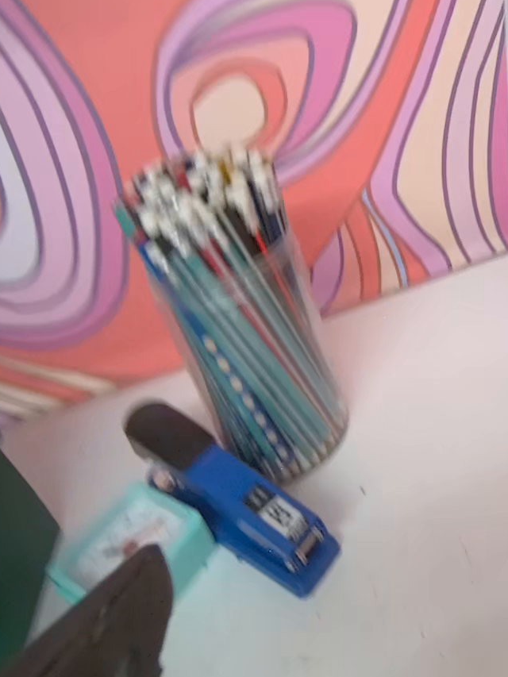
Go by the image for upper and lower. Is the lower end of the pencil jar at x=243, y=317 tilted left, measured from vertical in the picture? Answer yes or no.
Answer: No
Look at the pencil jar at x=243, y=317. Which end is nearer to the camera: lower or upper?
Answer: Upper
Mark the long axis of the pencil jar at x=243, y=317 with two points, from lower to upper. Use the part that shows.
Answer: x=299, y=475 and x=187, y=155
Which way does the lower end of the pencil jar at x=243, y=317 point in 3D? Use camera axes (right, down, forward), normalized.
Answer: x=0.29, y=0.79, z=0.54
